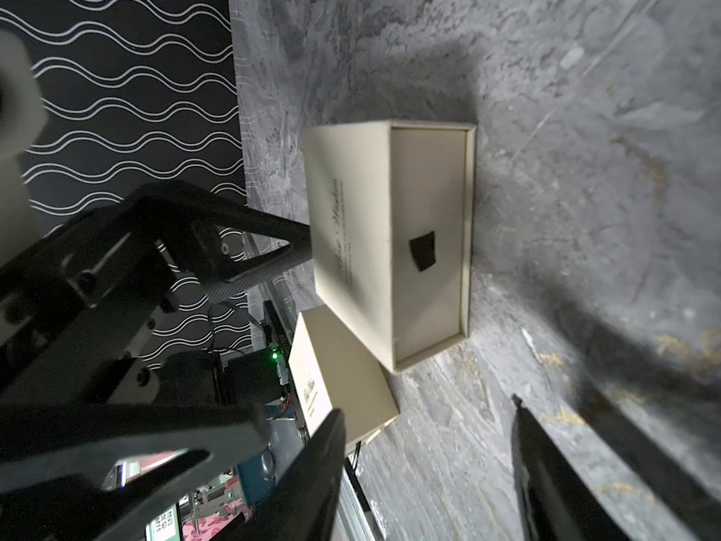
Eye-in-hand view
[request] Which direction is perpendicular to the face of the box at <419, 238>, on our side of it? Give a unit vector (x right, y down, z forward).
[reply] x=0.48, y=0.30, z=-0.83
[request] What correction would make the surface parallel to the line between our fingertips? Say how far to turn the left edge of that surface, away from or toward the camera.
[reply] turn it away from the camera by 40°
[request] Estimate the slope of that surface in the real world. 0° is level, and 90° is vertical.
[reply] 87°
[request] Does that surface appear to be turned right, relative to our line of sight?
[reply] yes
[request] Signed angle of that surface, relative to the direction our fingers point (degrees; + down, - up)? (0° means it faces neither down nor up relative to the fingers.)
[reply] -9
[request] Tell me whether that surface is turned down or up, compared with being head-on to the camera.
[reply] down
